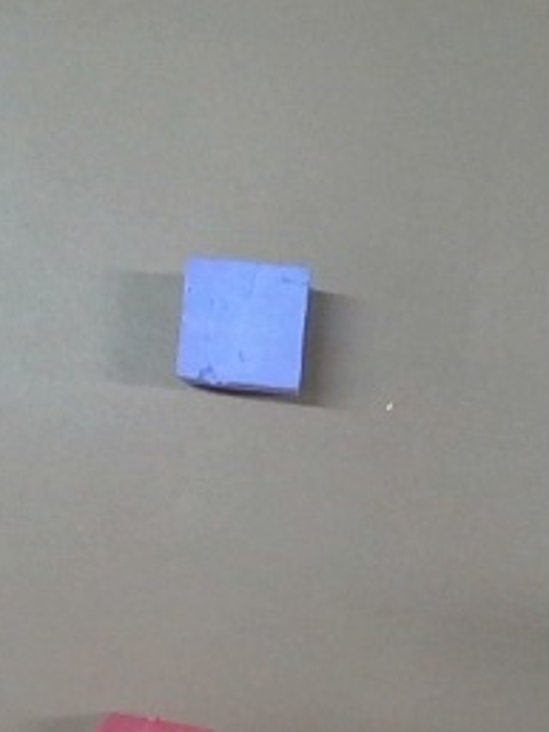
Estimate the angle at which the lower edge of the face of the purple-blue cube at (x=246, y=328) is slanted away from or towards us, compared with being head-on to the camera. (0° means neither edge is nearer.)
5° towards

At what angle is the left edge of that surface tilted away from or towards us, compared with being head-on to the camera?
1° away

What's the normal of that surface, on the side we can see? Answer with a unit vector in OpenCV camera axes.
(0.00, -0.06, -1.00)

